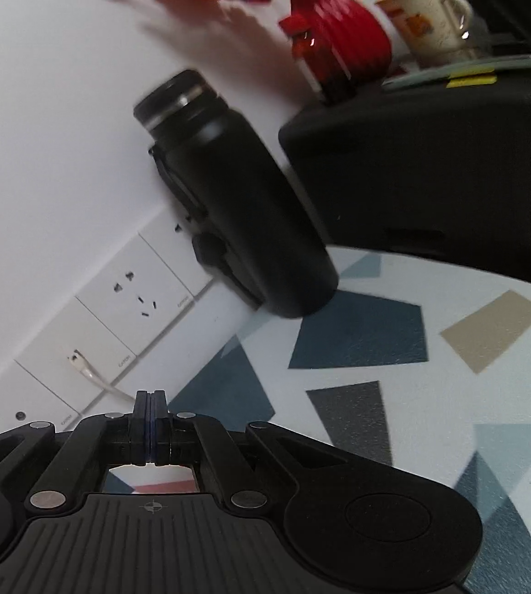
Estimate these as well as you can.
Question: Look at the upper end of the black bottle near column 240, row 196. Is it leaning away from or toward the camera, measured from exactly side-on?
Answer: Toward.

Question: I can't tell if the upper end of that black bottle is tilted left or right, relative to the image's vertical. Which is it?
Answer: Left.

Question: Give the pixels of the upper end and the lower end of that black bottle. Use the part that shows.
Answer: column 155, row 89 and column 313, row 312

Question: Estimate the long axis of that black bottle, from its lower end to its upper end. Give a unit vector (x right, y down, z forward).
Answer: (-0.48, -0.70, -0.53)

